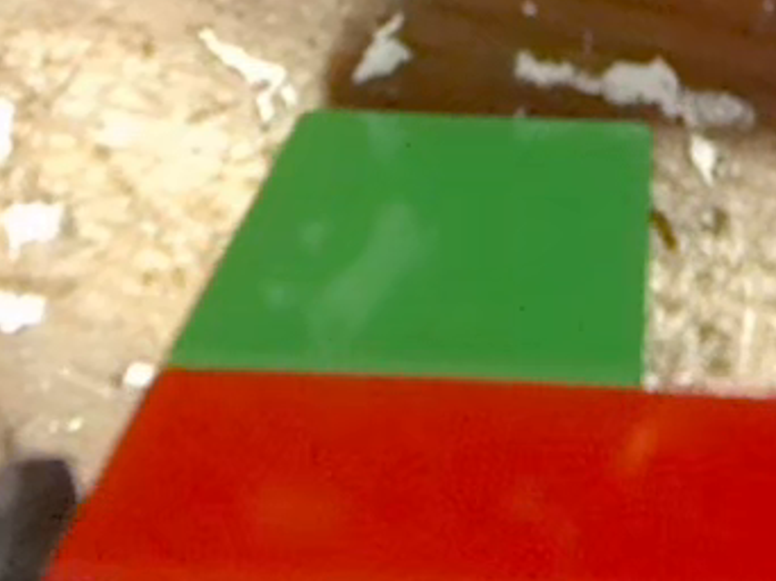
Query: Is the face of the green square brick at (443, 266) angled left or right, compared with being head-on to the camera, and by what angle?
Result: 3 degrees right
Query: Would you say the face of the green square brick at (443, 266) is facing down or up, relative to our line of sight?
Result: Up
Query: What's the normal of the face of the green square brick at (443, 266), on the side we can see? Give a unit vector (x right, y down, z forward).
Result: [0.01, -0.87, -0.50]
